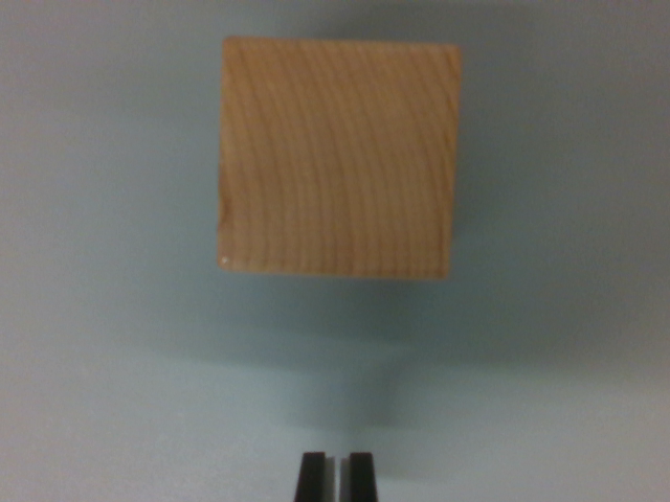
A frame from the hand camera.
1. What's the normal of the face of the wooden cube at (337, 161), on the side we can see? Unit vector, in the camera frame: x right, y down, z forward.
[-0.03, 0.06, -1.00]
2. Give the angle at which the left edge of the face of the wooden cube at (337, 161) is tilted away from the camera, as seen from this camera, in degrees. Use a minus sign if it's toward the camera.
1
